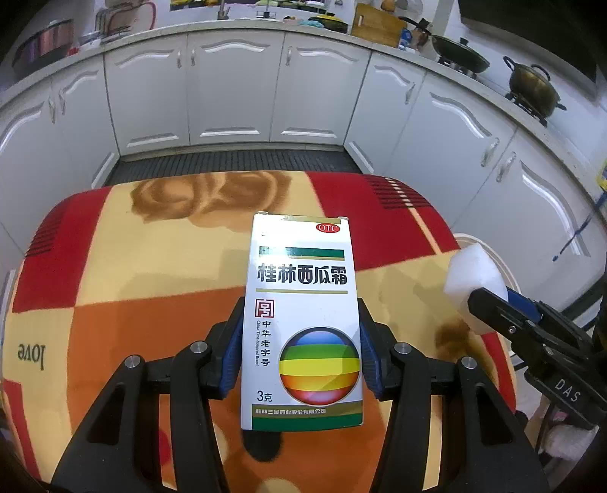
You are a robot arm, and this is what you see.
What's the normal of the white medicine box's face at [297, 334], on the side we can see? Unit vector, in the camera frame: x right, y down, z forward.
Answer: x=0.12, y=-0.46, z=-0.88
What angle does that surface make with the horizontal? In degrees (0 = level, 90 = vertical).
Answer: 11 degrees
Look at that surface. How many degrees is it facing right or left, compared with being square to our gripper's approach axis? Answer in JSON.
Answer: {"direction": "right", "degrees": 7}
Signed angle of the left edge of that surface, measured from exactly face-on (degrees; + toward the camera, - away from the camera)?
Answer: 6
